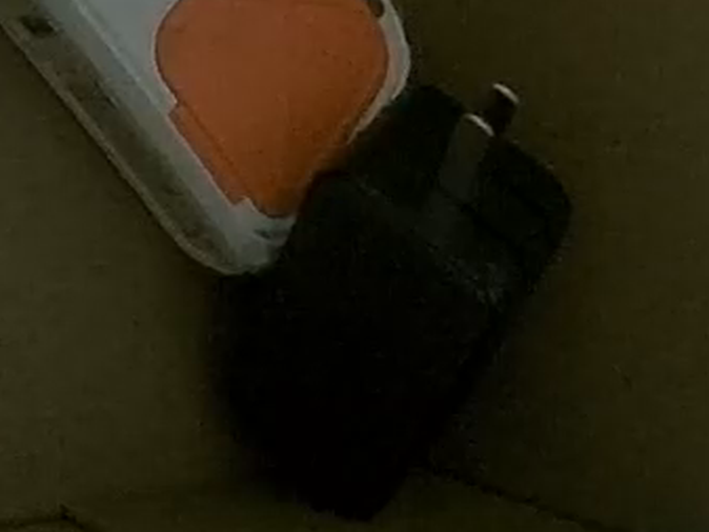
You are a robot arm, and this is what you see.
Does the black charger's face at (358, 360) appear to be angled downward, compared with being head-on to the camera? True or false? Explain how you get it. Normal (right, down, forward): [-0.39, 0.35, -0.85]
Result: True
